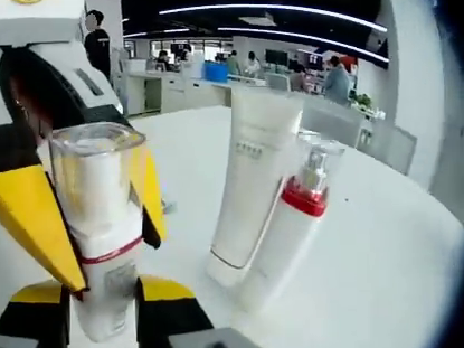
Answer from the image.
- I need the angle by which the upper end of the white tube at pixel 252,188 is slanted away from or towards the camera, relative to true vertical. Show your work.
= Ends: upper 269,90; lower 218,282
Axis, lower to upper (right, down, forward): x=0.20, y=-0.91, z=-0.35
Up: x=0.17, y=-0.90, z=-0.41
Result: 3 deg away
